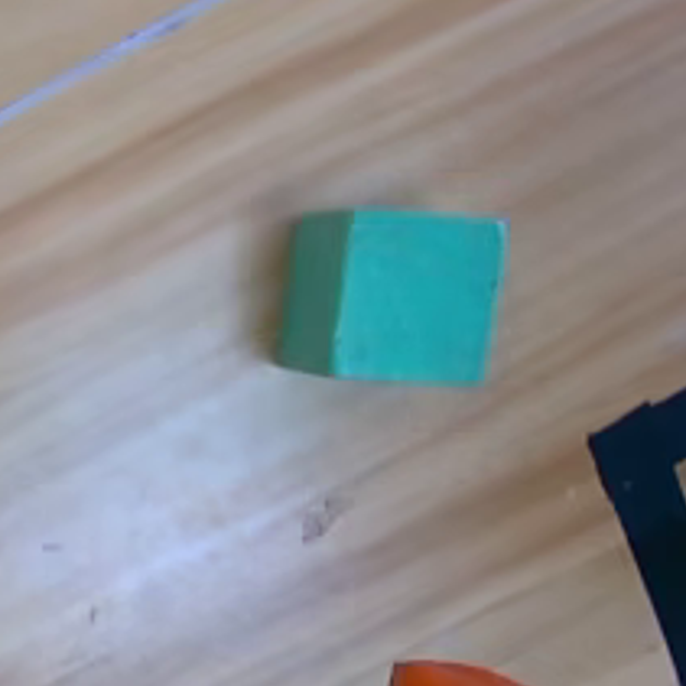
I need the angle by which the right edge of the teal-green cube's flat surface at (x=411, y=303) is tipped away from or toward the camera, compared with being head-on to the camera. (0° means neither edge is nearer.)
23 deg away
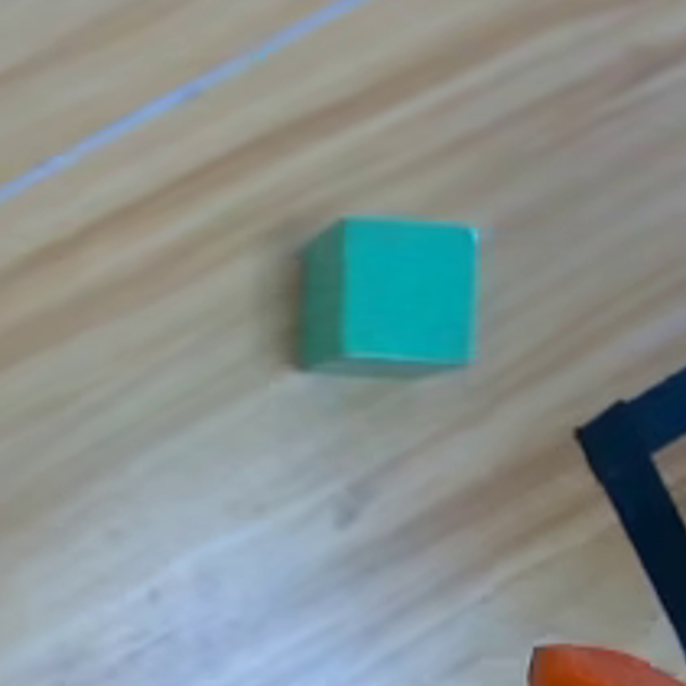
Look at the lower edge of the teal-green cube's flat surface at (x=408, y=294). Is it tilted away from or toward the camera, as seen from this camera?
toward
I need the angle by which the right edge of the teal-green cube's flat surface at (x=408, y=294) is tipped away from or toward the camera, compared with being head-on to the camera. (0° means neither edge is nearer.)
21 deg away
